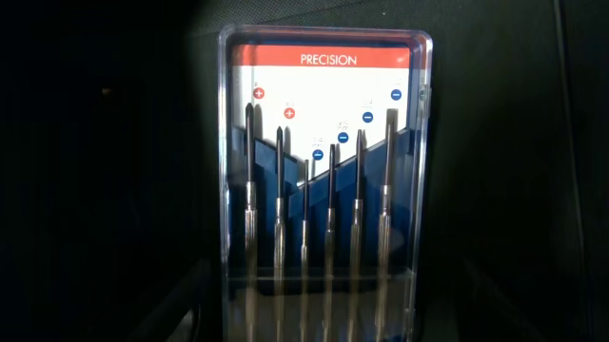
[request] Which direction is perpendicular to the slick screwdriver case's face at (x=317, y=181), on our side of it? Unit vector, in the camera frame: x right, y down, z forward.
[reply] [0.05, 0.12, -0.99]
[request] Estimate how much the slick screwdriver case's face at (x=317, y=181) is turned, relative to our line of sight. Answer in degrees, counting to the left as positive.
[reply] -5
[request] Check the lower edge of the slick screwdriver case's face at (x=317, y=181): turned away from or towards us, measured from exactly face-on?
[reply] Away
